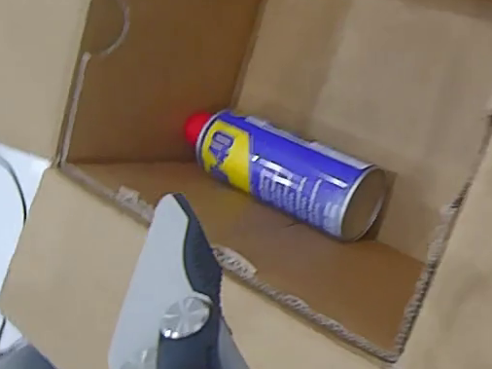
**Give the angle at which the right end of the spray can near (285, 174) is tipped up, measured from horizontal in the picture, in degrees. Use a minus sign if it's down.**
-25

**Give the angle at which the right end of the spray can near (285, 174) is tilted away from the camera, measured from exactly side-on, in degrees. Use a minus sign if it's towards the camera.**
-35

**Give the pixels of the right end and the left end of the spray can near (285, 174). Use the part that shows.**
(377, 216) and (184, 126)

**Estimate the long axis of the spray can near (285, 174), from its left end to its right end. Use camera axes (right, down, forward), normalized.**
[0.71, 0.38, -0.60]

